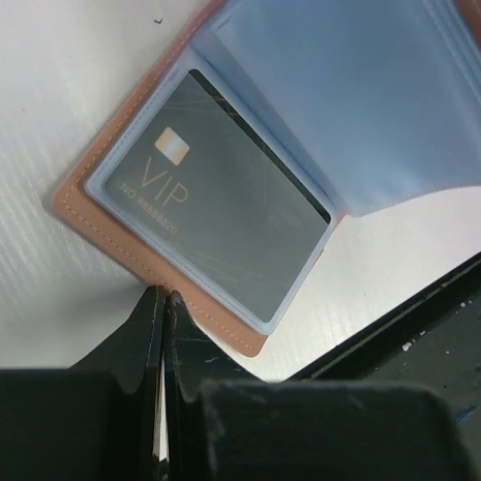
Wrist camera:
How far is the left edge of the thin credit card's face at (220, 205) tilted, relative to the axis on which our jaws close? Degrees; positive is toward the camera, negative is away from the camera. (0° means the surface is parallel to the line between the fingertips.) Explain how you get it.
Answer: Normal (right, down, forward): (0.50, 0.11, -0.86)
Line between the fingertips: (0.98, 0.00, 0.18)
Result: 20
